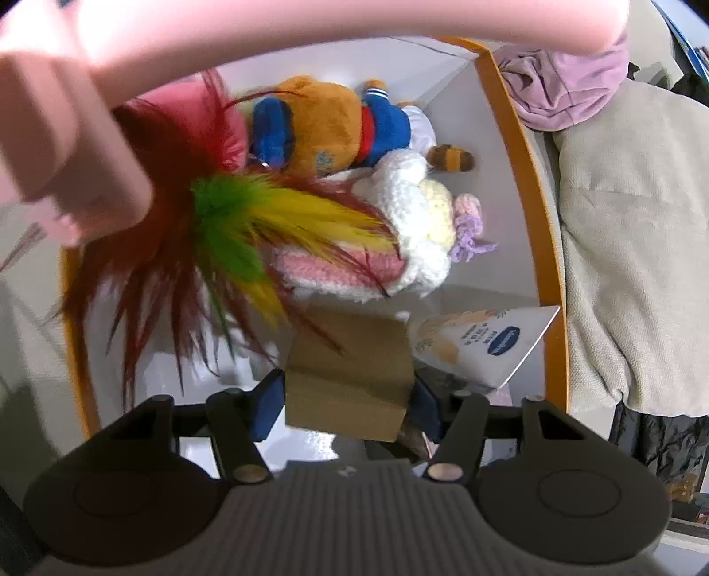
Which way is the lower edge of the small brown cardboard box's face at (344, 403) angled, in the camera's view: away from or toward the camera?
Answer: Away.
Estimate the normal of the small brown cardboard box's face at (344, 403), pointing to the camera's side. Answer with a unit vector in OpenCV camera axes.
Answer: [-0.04, 0.24, -0.97]
